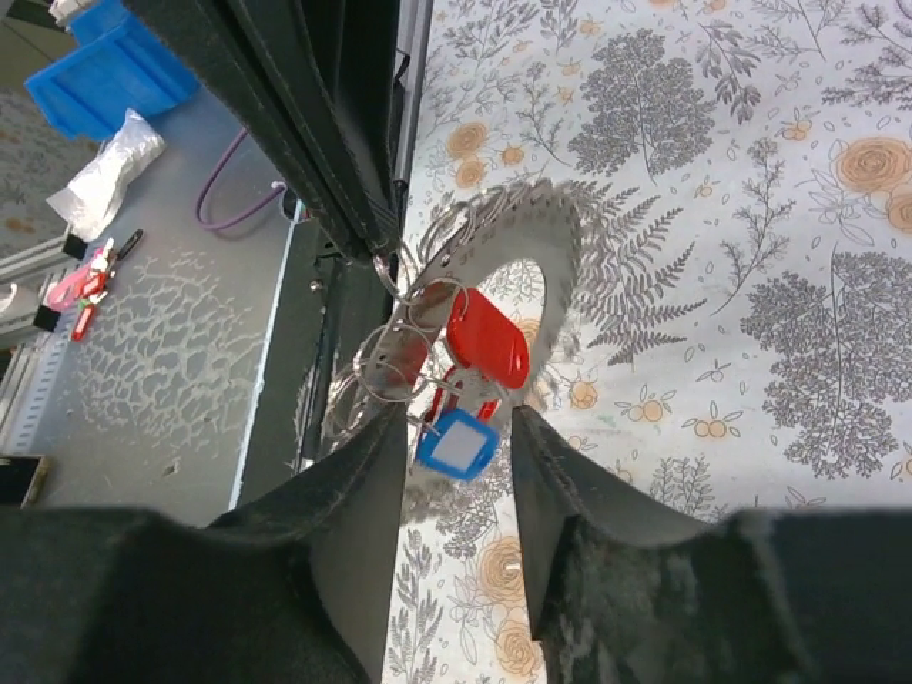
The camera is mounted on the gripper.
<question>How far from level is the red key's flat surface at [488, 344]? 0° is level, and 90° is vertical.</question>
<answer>79°.</answer>
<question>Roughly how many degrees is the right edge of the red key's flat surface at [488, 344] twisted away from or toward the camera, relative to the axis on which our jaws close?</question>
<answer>Away from the camera by 51°.</answer>
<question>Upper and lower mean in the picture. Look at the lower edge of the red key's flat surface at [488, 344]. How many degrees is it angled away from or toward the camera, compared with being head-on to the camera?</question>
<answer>Toward the camera by 1°.</answer>
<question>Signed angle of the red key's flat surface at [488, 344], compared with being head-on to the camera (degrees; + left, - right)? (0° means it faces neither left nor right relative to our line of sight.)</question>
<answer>-53</answer>
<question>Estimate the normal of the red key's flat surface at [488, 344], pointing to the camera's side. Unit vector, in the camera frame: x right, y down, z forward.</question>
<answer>x=0.76, y=-0.02, z=-0.65</answer>
